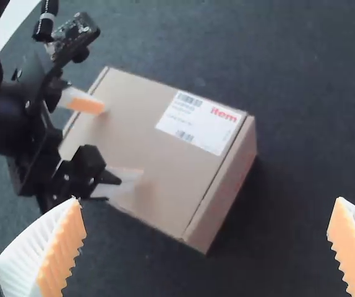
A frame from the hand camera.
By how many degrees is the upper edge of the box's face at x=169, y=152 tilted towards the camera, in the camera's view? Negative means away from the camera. -24
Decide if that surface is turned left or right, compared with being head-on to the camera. Left.
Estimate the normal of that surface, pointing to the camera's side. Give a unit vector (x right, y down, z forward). (-0.26, -0.41, -0.88)
